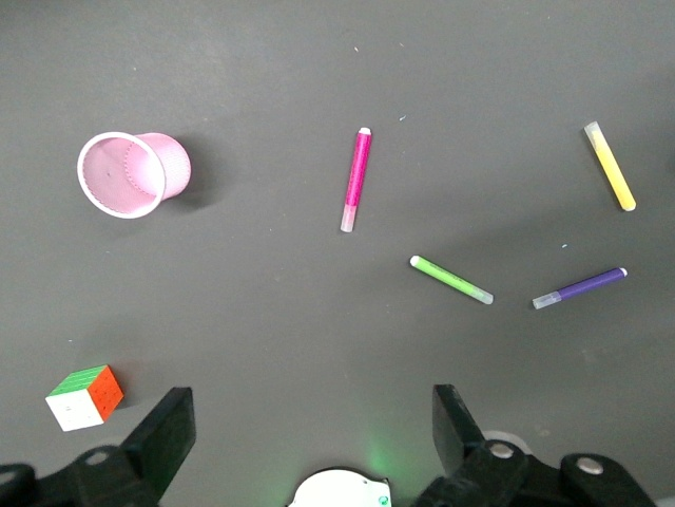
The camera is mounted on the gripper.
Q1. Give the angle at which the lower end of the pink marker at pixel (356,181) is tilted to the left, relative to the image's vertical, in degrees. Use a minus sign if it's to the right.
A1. 11

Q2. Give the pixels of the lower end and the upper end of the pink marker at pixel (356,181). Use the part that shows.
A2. (346,232) and (366,127)

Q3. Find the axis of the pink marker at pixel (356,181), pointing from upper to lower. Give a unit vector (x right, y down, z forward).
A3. (-0.17, 0.94, 0.30)

